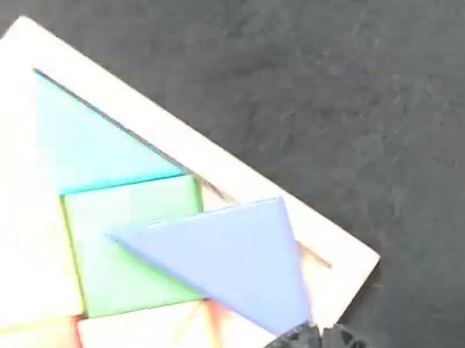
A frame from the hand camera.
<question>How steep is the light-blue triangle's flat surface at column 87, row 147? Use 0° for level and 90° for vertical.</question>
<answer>3 deg</answer>
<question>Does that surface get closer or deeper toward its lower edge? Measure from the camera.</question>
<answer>closer</answer>
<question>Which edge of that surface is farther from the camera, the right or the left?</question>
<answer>left</answer>
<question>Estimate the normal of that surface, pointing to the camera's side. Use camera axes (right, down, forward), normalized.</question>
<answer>(-0.15, -0.19, -0.97)</answer>
